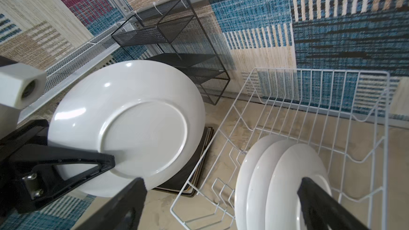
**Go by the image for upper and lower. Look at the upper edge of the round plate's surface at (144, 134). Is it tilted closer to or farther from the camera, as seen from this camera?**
Closer to the camera.

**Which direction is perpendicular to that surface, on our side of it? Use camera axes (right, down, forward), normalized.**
[0.37, 0.37, -0.85]

